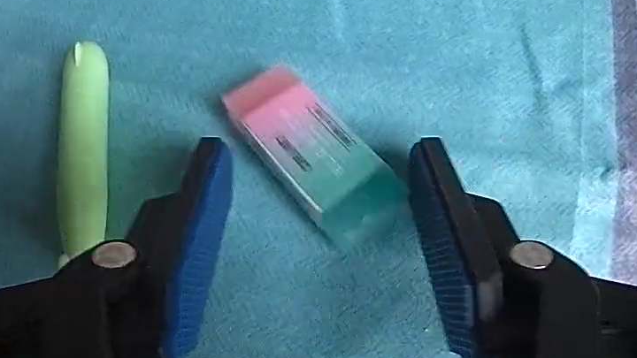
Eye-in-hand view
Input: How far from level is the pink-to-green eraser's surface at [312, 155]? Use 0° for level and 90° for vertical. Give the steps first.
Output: Normal (right, down, forward): [-0.02, -0.36, -0.93]
Up: [-0.06, -0.39, -0.92]
Result: 3 degrees.
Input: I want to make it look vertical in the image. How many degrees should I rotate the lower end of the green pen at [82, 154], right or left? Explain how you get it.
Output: Ends: lower [85, 266]; upper [87, 41]
Result: 0 degrees.
